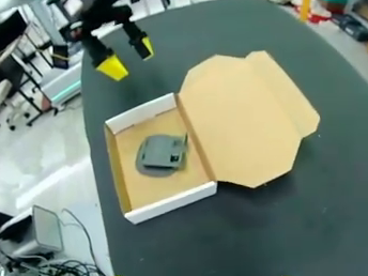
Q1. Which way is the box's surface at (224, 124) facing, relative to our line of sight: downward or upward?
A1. Upward

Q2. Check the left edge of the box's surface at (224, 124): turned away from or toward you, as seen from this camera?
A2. Away from me

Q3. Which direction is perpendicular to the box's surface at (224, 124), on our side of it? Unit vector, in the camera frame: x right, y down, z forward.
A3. [-0.39, -0.45, -0.81]

